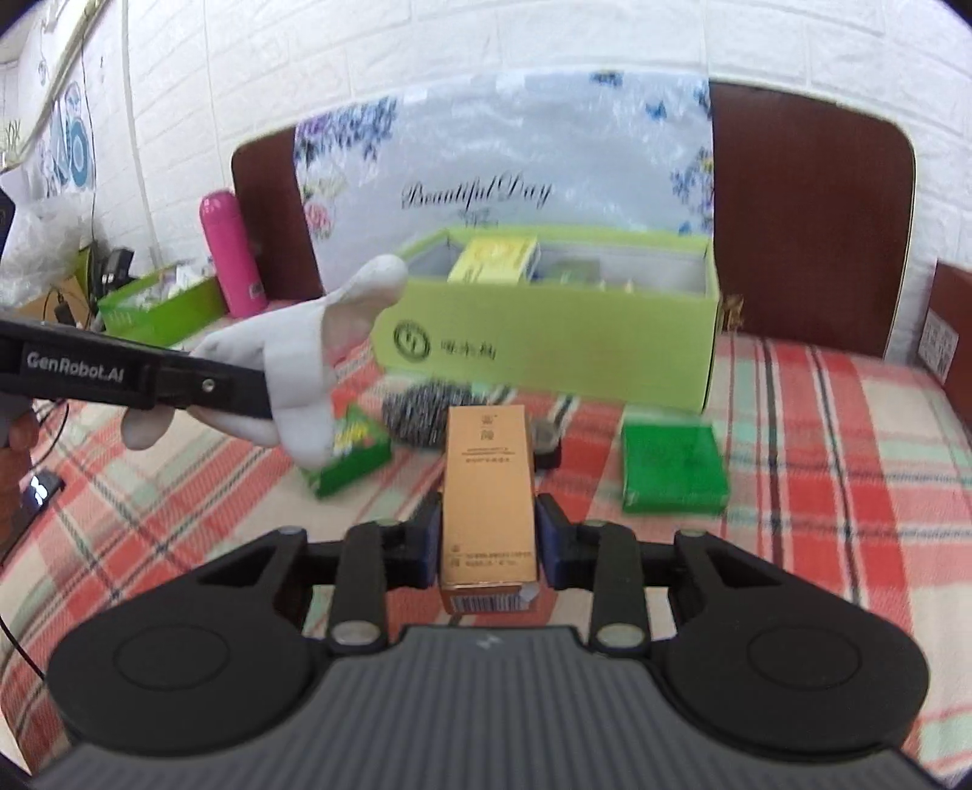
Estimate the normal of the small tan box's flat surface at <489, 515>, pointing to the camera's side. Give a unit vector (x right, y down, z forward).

(-0.06, -0.77, -0.64)

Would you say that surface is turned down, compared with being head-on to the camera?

no

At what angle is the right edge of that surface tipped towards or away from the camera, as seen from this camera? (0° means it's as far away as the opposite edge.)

towards by 4°

